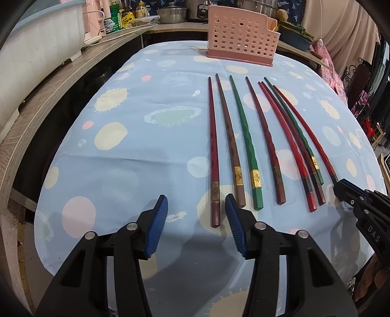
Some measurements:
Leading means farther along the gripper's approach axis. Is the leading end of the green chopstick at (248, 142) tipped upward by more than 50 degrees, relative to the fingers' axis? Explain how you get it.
Ends: upper (230, 75); lower (259, 210)
Axis, lower to upper (right, down, forward): [0.04, -0.84, 0.54]
Fingers: [-0.01, -0.27, 0.96]
Result: No.
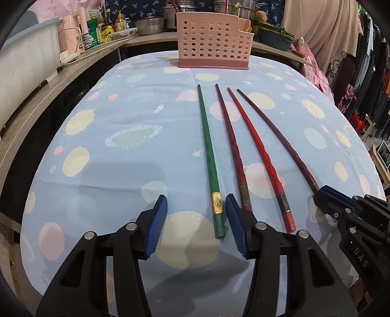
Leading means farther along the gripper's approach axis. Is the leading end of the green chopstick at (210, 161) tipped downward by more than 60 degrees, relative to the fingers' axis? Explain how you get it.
Ends: upper (198, 84); lower (220, 239)
Axis, lower to upper (right, down, forward): [-0.06, -0.80, 0.59]
Fingers: [-0.01, -0.27, 0.96]
Result: No.
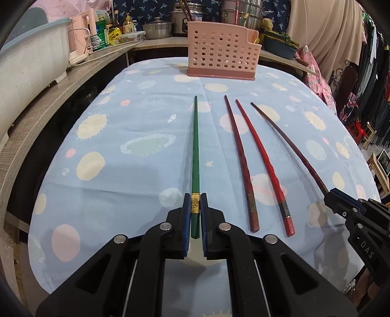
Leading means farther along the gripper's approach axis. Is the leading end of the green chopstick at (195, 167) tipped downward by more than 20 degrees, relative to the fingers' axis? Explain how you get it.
Ends: upper (195, 95); lower (195, 239)
Axis, lower to upper (right, down, forward): [0.00, -0.73, 0.69]
Fingers: [-0.01, -0.27, 0.96]
Result: No.
